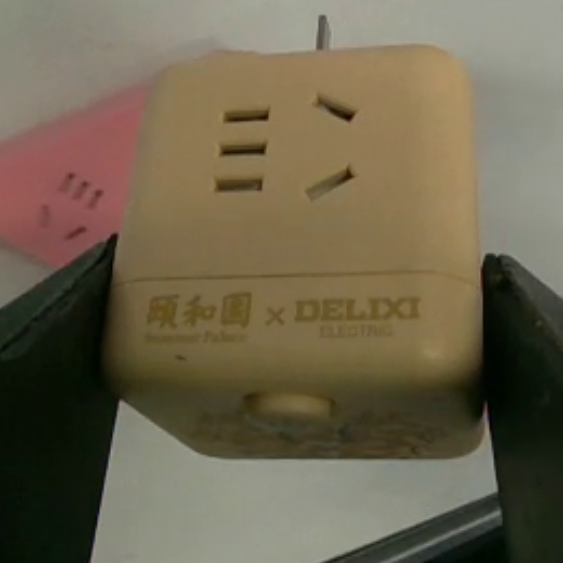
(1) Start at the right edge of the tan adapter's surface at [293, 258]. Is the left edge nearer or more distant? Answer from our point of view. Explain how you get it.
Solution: Normal (right, down, forward): (-0.20, -0.43, -0.88)
Result: more distant
